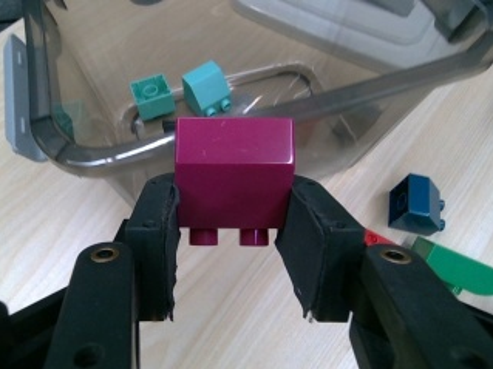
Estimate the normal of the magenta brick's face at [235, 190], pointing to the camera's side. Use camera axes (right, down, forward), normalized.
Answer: x=0.09, y=0.36, z=-0.93
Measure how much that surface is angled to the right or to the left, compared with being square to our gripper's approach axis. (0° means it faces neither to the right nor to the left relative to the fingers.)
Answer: 2° to the left
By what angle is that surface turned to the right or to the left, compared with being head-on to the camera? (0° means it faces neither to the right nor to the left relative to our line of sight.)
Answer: 4° to the right
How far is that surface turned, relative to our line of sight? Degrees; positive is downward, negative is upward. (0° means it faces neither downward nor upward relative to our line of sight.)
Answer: 22
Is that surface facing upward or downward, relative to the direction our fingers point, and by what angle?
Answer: 4° downward
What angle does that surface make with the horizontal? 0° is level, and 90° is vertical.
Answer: 47°
